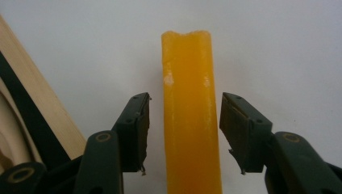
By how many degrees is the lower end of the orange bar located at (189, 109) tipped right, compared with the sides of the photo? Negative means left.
4
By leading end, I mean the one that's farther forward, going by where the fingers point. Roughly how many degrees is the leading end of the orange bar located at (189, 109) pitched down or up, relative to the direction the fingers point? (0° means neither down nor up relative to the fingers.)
69 deg up
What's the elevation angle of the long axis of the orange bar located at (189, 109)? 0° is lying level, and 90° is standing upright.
1 deg
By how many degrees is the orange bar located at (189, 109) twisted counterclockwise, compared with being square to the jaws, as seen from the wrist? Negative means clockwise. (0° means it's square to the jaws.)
4
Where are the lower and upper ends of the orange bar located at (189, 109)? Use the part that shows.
(196, 193) and (183, 30)
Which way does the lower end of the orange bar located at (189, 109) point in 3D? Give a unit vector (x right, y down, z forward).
x=0.07, y=1.00, z=-0.07
